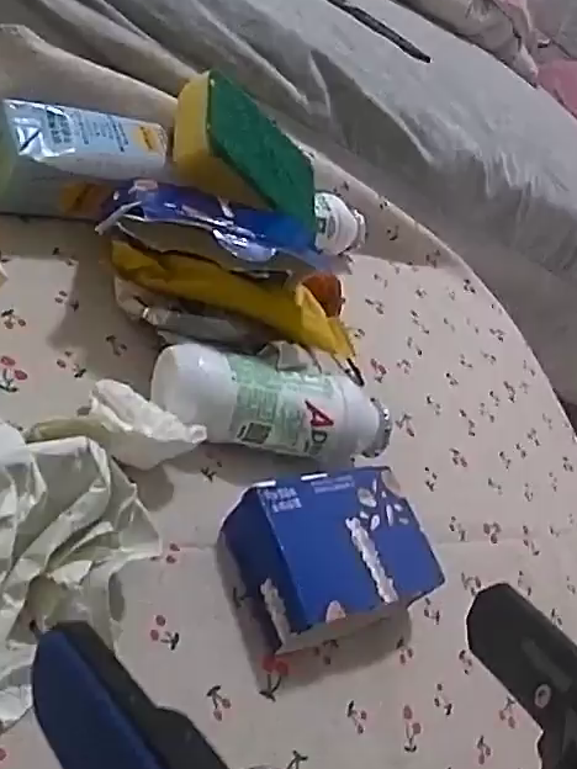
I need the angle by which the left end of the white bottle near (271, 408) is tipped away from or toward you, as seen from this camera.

toward by 29°

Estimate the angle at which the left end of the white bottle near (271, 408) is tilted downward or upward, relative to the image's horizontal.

up by 16°

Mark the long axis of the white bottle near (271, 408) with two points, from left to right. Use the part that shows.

(152, 377) and (387, 442)

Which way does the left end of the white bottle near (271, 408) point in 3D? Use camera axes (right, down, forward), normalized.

(-0.84, -0.21, -0.49)

